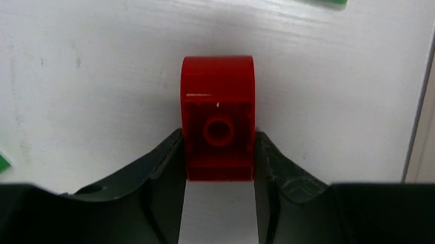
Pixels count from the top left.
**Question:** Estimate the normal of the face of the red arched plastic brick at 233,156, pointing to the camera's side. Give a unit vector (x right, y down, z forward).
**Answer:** (-0.04, 0.35, -0.94)

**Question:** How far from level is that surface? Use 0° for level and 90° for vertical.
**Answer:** 2°

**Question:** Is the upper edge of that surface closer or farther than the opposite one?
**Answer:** closer

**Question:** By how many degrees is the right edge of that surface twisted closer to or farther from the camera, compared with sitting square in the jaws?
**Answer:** 1° farther from the camera

